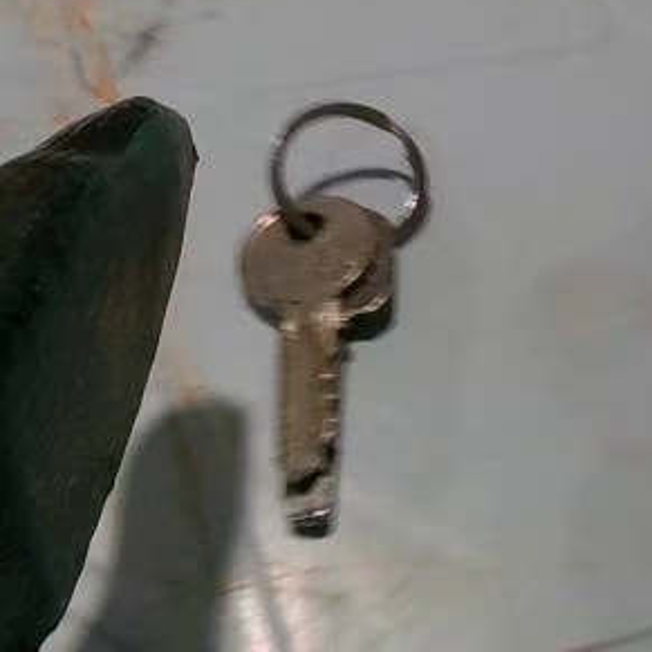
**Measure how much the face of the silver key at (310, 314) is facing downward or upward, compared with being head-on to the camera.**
up by 36°

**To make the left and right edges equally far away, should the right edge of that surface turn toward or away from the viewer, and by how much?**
turn it away from the viewer by 9°

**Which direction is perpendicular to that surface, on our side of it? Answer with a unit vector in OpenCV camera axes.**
(-0.11, -0.57, -0.81)

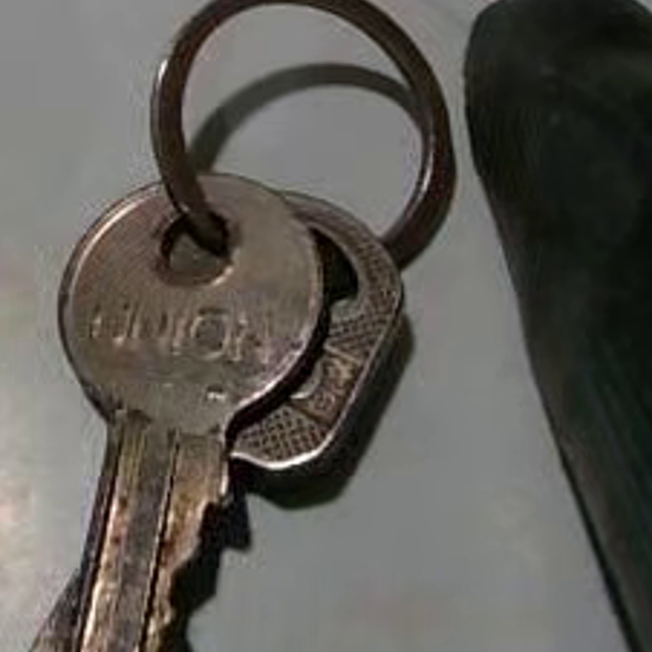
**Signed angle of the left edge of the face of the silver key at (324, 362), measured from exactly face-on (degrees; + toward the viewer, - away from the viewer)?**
1

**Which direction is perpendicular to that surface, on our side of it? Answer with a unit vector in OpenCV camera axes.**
(0.01, -0.43, -0.90)

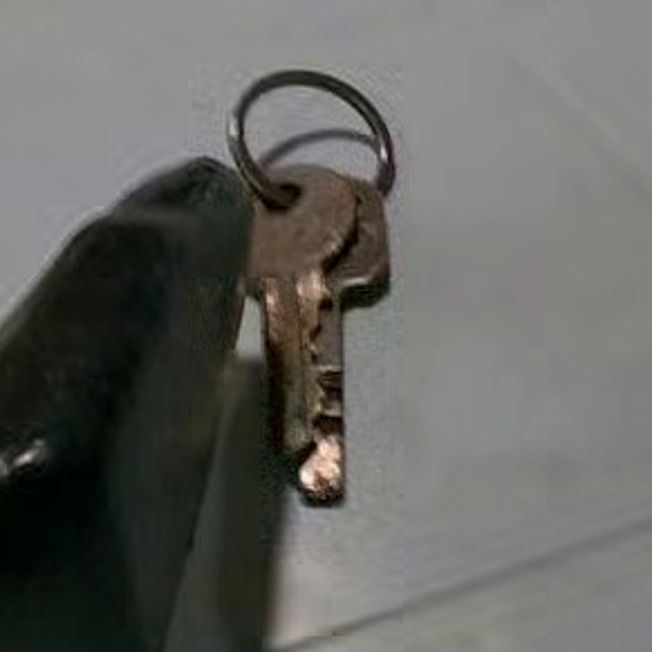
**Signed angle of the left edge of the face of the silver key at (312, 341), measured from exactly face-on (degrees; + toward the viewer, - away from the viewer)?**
7

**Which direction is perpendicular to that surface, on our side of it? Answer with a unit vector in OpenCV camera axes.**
(0.11, -0.55, -0.83)

